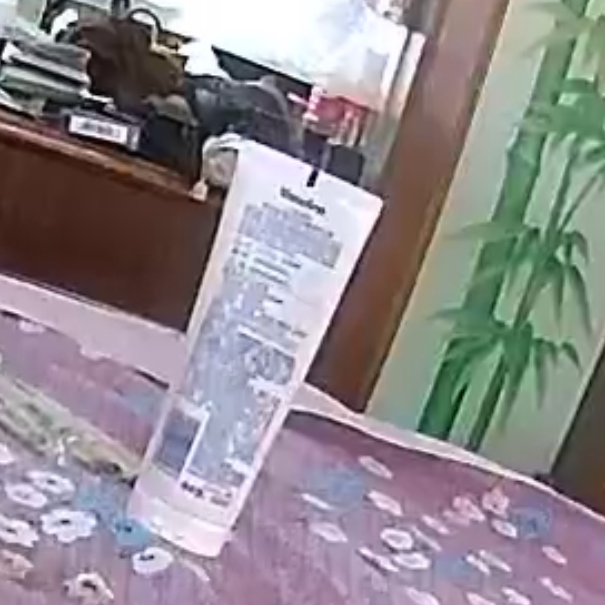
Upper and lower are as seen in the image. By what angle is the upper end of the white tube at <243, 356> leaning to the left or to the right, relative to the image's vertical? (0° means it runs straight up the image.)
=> 21 degrees right
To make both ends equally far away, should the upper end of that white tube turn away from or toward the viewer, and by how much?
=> turn it 6 degrees away from the viewer
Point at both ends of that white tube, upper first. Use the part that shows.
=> <311, 164> and <168, 547>
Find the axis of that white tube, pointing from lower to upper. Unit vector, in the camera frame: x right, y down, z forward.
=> (0.38, -0.93, -0.04)
